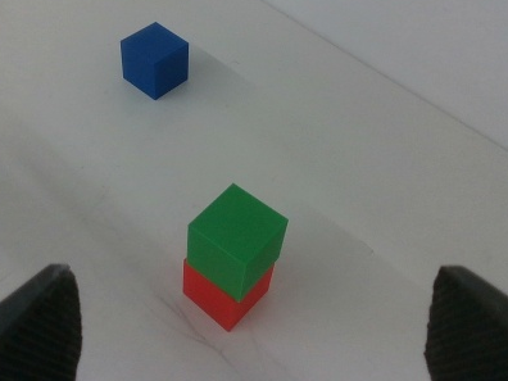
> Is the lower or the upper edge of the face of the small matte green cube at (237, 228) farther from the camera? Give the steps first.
Normal (right, down, forward): x=0.09, y=-0.58, z=-0.81
Result: upper
